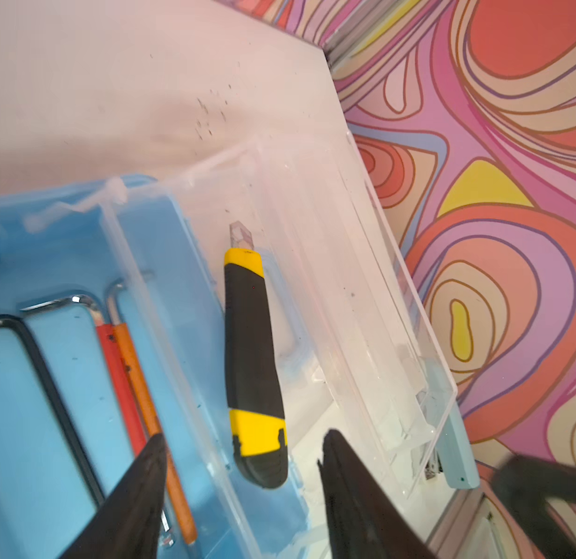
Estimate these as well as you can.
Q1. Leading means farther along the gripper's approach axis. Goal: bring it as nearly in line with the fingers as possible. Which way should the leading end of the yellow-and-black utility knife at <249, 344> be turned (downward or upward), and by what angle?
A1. Turn it 46° down.

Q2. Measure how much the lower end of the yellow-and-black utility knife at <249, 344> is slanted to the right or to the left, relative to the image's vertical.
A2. 6° right.

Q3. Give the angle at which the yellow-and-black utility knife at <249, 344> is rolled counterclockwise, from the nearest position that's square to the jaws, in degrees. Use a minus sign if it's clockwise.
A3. 7

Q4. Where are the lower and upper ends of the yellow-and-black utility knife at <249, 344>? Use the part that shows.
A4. <263, 489> and <237, 221>

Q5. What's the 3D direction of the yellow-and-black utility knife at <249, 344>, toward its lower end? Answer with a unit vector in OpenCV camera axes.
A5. x=0.14, y=0.95, z=-0.27

